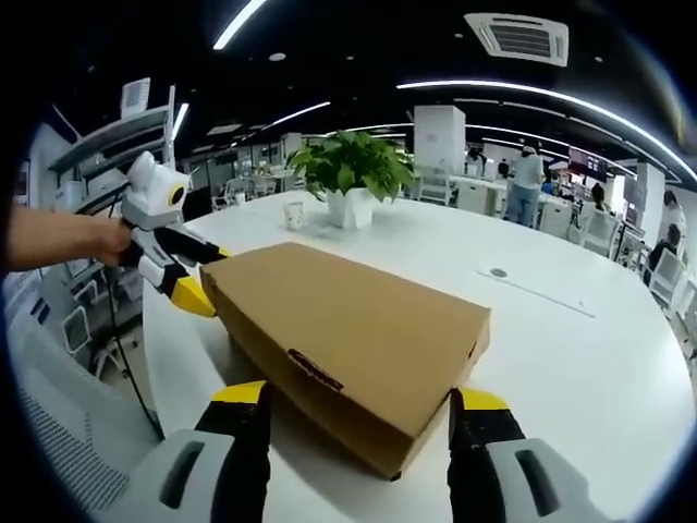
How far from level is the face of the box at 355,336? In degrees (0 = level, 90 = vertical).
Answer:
5°
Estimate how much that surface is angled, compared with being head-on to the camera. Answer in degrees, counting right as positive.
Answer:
3
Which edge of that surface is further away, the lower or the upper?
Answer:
The upper edge
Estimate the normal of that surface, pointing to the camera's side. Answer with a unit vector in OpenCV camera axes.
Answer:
x=0.03, y=-0.92, z=-0.39
